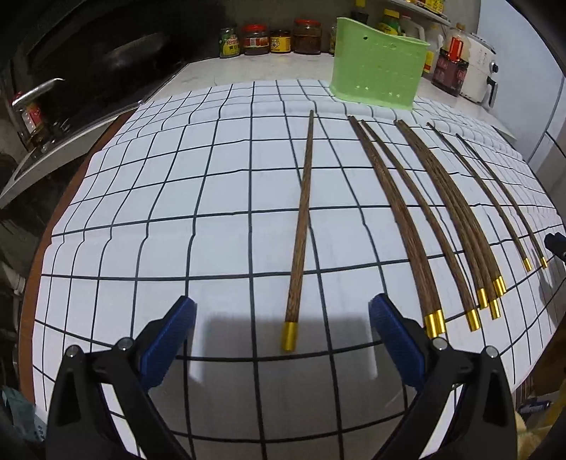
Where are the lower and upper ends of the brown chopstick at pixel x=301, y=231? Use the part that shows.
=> x=287, y=351 and x=311, y=110
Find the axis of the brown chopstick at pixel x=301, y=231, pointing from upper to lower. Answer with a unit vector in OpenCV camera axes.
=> (-0.13, 0.81, -0.57)
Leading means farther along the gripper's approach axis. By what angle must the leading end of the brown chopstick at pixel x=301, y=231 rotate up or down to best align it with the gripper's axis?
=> Turn it 42 deg down.
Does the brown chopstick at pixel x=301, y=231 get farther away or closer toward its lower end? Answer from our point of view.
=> Closer.
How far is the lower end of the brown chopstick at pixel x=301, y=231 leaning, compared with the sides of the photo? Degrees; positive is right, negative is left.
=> -6
